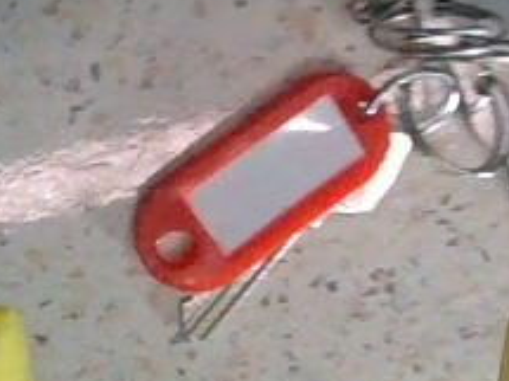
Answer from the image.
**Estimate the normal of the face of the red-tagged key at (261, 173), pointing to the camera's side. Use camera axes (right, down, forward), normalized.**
(0.33, 0.39, -0.86)

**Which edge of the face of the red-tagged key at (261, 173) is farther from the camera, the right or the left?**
right

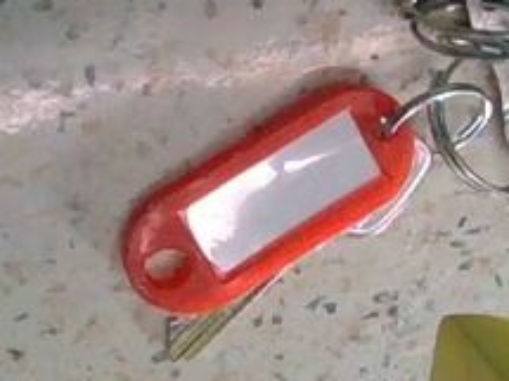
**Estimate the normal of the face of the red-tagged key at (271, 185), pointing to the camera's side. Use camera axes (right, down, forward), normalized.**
(0.32, 0.47, -0.82)

